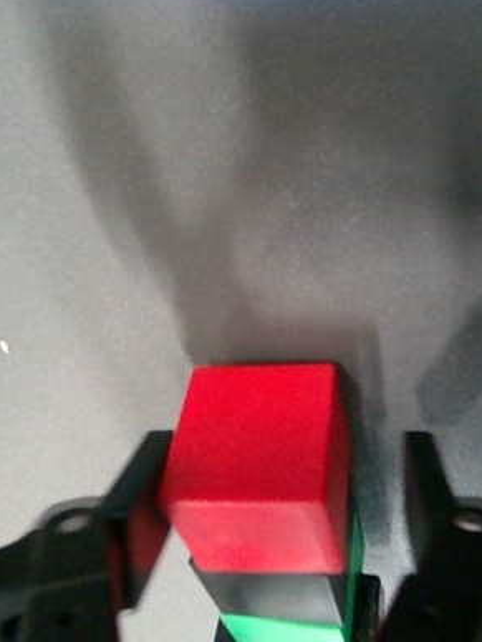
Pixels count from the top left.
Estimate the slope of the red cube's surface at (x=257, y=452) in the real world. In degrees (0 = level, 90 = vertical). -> 82 degrees.
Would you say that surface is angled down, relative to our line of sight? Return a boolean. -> False
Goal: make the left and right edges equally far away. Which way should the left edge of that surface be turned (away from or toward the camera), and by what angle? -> Turn it toward the camera by 15 degrees.
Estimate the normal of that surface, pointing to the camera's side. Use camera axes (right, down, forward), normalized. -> [-0.24, -0.61, -0.75]
